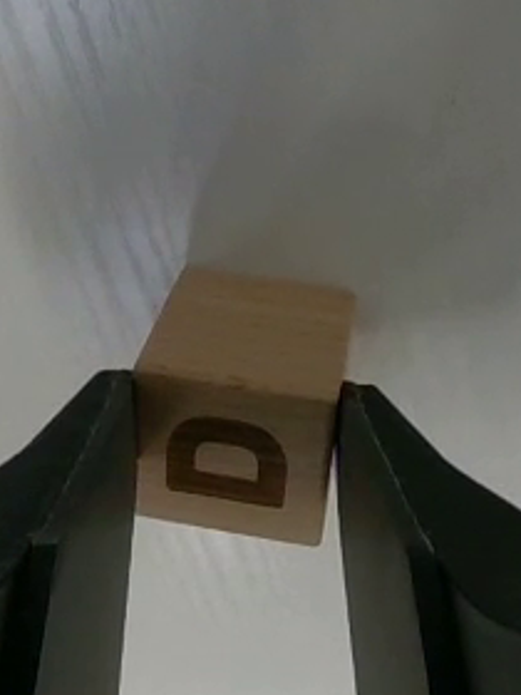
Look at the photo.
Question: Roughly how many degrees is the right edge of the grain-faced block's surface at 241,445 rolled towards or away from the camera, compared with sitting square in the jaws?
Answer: 12° towards the camera.

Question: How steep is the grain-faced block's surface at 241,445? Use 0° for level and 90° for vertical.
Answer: 5°.

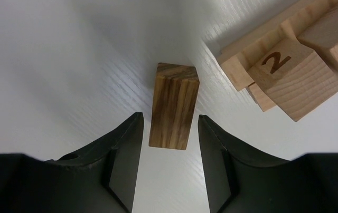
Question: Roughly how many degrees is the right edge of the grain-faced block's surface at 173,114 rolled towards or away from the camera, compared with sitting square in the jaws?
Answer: 1° away from the camera.

